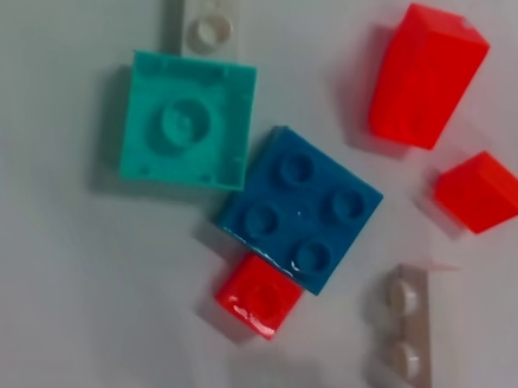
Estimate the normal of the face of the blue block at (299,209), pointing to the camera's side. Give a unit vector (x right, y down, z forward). [0.24, 0.04, -0.97]
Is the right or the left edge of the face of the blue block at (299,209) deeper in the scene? right
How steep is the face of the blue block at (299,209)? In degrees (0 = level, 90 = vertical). 1°
